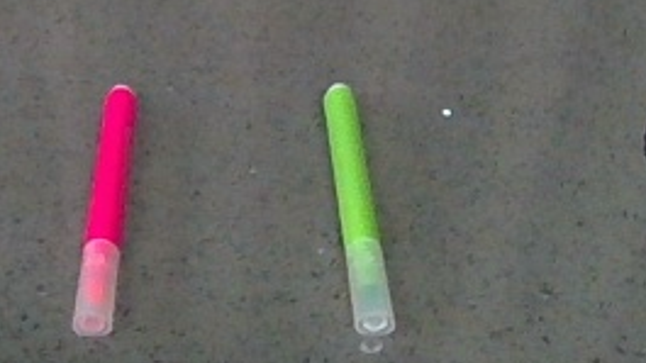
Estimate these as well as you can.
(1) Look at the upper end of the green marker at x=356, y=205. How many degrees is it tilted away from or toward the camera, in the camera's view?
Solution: 44° away
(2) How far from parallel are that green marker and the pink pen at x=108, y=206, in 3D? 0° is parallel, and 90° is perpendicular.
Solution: 1°
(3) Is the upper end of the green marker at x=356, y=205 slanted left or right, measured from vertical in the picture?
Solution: left
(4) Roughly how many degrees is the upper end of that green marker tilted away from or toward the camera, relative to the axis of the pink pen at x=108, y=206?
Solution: 1° away
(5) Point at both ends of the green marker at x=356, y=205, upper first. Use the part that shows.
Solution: x=337, y=83 and x=376, y=336
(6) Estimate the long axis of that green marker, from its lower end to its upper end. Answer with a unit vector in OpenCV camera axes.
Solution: [-0.07, -0.71, 0.70]
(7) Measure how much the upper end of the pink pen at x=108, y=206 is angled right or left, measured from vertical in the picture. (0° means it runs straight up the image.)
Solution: 8° right
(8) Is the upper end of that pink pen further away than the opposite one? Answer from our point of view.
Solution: yep
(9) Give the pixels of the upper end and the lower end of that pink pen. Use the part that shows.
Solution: x=124, y=86 and x=91, y=336
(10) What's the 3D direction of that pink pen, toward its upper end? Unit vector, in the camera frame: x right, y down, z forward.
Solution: [-0.07, -0.72, 0.69]
